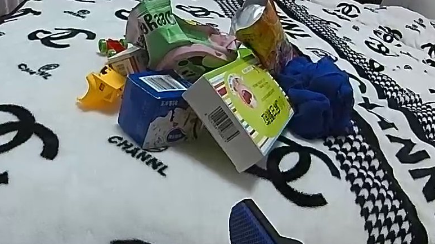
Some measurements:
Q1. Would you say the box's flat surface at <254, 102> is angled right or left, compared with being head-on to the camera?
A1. Right

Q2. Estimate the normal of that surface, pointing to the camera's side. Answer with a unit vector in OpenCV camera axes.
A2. x=0.68, y=-0.54, z=-0.50

